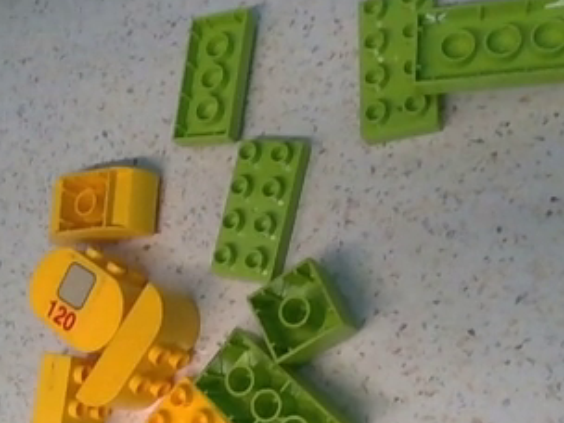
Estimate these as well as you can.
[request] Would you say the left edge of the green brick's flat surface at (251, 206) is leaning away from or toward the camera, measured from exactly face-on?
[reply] Away.
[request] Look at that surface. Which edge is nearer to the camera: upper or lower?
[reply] Lower.
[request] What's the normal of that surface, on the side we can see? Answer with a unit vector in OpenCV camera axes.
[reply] x=-0.41, y=-0.29, z=-0.86
